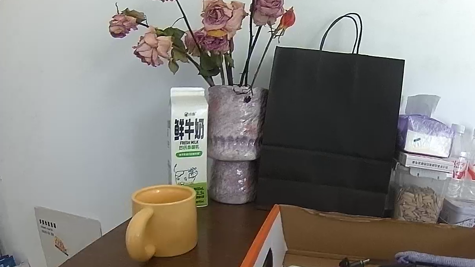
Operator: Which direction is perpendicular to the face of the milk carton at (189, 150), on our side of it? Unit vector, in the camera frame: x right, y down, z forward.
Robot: x=0.33, y=0.07, z=-0.94
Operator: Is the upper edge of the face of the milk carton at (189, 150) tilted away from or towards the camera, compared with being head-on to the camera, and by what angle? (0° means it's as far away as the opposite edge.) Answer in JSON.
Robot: {"direction": "towards", "degrees": 7}
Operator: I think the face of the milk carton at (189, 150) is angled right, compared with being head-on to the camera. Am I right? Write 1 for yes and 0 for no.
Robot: 1
